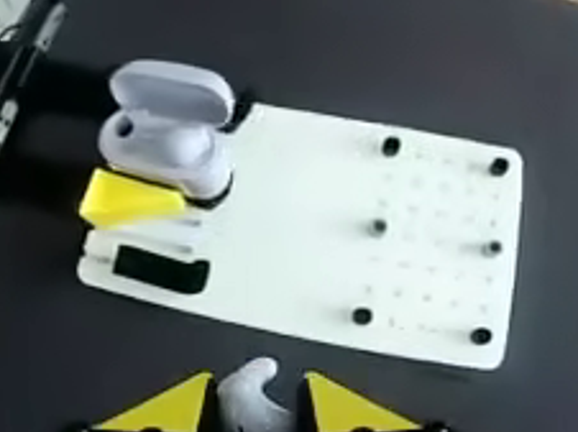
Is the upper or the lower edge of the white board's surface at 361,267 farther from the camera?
The upper edge
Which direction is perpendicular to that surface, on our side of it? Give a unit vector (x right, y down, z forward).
[-0.05, -0.30, -0.95]
